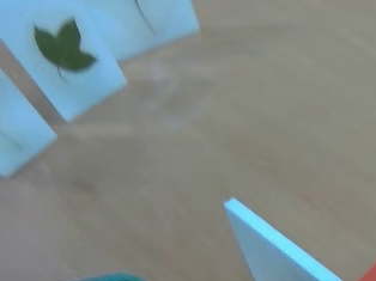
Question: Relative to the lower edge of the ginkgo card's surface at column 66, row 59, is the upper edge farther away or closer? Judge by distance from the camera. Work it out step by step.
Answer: Normal (right, down, forward): (0.54, 0.26, -0.80)
Result: Closer.

